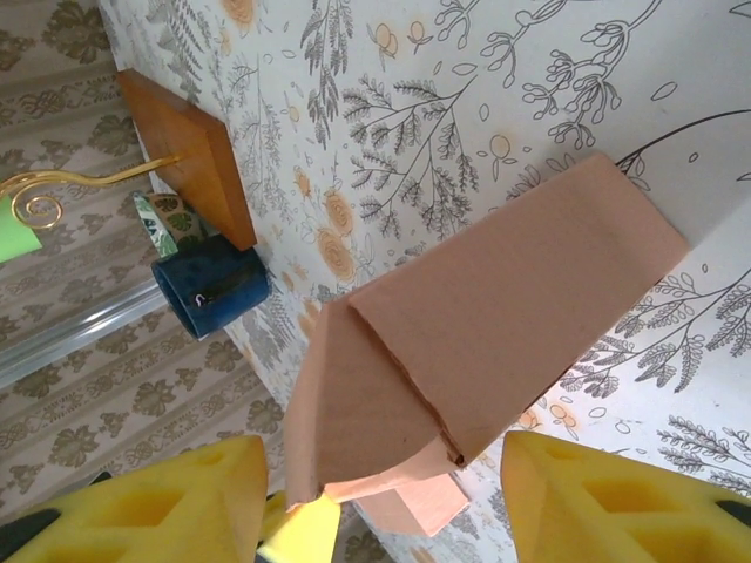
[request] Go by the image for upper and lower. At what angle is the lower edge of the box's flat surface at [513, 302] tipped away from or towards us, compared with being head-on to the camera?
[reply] 23° towards us
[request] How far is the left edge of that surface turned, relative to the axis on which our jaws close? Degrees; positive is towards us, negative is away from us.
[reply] 17
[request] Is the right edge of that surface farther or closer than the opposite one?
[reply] farther
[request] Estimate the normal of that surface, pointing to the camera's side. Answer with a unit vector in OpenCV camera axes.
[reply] (0.27, -0.37, -0.89)
